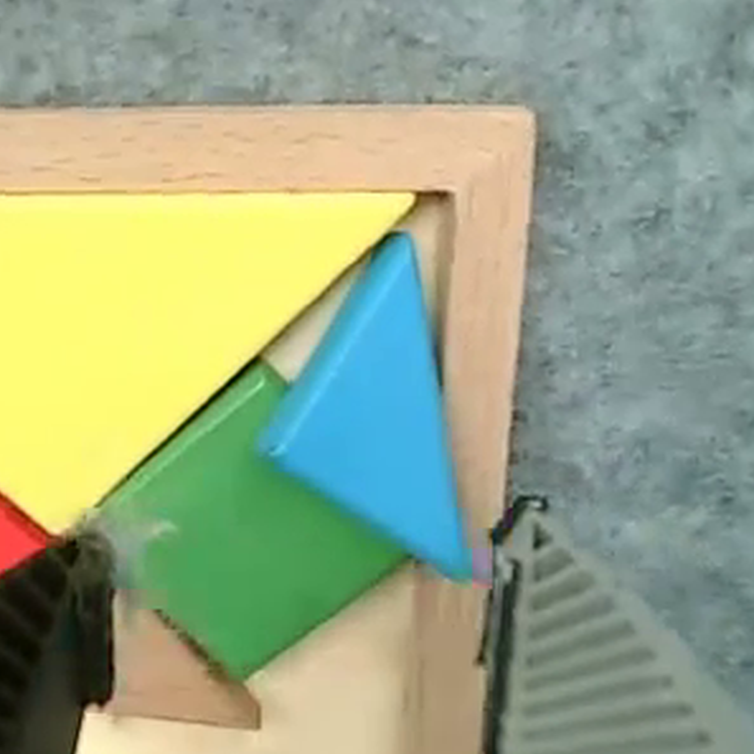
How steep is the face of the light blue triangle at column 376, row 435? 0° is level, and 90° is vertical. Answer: 17°
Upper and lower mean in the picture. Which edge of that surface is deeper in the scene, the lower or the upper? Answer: The lower edge
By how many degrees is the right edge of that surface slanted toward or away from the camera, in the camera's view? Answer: 21° away from the camera
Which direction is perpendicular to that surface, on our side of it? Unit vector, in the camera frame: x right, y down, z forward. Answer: [0.36, 0.15, -0.92]
